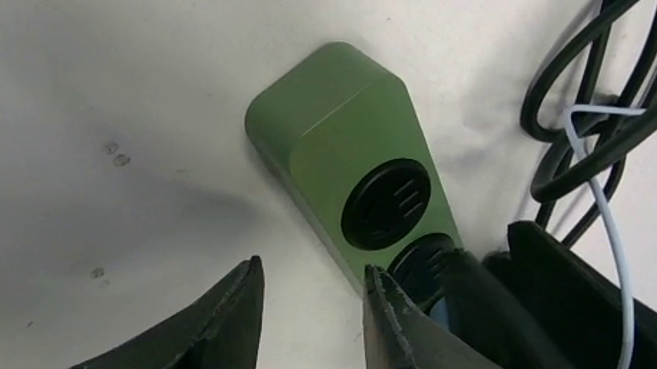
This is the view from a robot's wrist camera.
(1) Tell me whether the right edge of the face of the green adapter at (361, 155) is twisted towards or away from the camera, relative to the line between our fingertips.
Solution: Away.
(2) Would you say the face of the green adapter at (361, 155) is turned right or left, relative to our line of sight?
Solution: Right.
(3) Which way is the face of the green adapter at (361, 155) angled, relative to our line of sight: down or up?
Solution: Down.
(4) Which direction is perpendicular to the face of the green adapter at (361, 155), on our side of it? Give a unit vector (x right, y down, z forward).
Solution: x=0.51, y=0.43, z=-0.74
